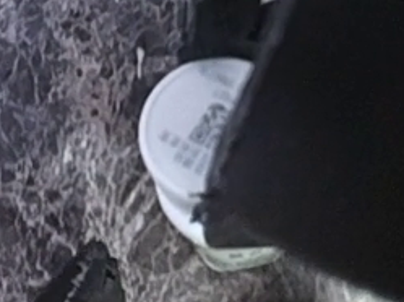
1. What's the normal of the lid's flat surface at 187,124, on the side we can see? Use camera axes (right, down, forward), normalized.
[-0.14, -0.30, -0.94]
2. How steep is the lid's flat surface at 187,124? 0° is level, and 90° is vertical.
9°
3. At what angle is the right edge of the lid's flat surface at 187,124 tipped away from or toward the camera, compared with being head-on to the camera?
10° toward the camera
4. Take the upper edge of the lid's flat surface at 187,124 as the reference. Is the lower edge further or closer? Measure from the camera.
closer
